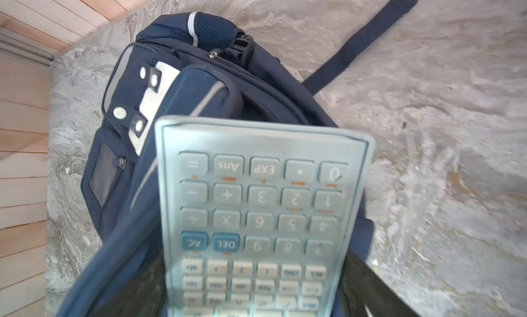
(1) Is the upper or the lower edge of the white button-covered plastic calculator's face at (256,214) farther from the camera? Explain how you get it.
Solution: Normal (right, down, forward): x=0.08, y=0.27, z=-0.96
Result: lower
